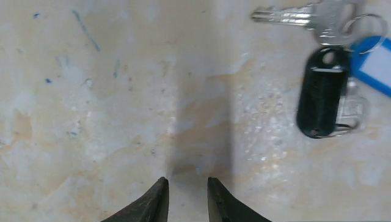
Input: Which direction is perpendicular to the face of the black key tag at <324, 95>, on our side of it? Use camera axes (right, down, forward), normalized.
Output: [-0.17, 0.16, -0.97]
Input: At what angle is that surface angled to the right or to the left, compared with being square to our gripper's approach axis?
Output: left by 12°
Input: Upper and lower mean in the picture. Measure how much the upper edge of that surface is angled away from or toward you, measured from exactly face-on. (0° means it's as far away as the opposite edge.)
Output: toward by 7°
